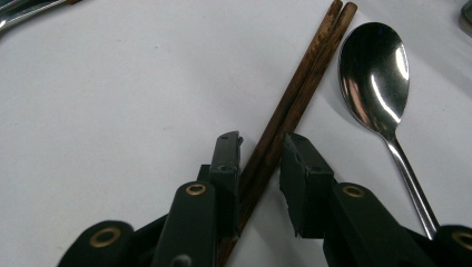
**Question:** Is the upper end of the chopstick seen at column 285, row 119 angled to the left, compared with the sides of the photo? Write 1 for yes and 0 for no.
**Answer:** 0

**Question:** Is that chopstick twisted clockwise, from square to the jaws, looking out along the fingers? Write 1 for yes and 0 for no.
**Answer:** 1

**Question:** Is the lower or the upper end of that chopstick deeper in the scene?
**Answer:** upper

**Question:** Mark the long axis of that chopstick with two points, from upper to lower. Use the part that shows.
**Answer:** column 346, row 0 and column 230, row 224

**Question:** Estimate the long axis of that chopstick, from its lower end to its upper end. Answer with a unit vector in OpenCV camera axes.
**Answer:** x=0.48, y=-0.85, z=0.21

